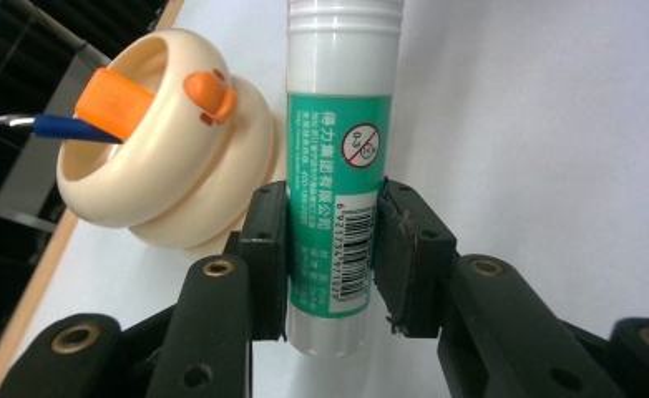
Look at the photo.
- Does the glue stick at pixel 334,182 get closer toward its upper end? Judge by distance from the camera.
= yes
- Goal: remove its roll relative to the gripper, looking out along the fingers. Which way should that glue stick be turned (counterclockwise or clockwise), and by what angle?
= turn it counterclockwise by 2 degrees
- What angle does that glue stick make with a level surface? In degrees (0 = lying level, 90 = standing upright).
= 35 degrees
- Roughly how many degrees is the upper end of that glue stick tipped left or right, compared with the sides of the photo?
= right by 4 degrees
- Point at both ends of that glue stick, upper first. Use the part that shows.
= 347,0 and 322,355
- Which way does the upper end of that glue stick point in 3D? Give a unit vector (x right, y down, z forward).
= [0.06, -0.95, -0.29]
